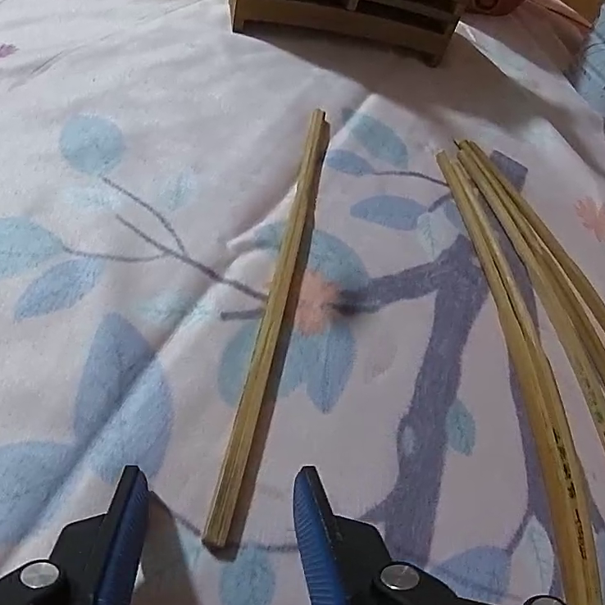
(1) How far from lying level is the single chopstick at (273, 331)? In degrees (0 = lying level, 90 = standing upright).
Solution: 0°
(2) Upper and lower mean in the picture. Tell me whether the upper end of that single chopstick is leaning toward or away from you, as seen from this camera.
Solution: away
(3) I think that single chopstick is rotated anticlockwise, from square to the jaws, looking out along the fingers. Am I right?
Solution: no
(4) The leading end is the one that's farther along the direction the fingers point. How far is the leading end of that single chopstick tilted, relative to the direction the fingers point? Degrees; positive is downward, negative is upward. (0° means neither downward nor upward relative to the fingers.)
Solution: -45
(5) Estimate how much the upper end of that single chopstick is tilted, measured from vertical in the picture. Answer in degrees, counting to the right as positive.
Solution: 14
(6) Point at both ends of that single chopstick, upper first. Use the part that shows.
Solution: (324, 111) and (216, 551)
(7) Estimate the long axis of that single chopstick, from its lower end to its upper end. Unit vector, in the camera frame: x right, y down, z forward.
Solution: (0.17, -0.78, 0.61)
